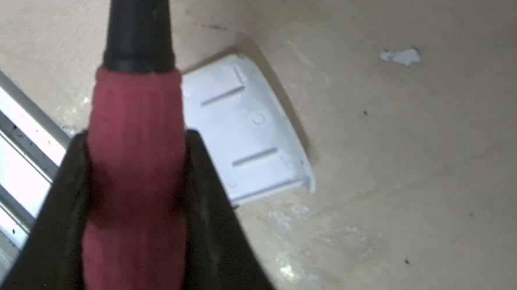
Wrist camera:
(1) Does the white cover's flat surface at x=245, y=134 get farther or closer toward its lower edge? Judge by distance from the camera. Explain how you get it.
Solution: Normal (right, down, forward): (-0.03, 0.59, -0.81)
Result: Farther.
